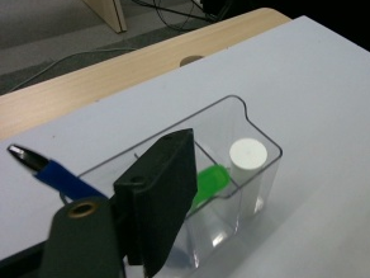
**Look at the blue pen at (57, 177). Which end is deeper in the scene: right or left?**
right

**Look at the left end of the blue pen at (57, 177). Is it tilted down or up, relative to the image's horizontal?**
up

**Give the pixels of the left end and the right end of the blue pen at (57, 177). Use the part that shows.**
(8, 147) and (100, 202)

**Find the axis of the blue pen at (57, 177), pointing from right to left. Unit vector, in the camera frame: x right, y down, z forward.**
x=-0.58, y=-0.63, z=-0.51

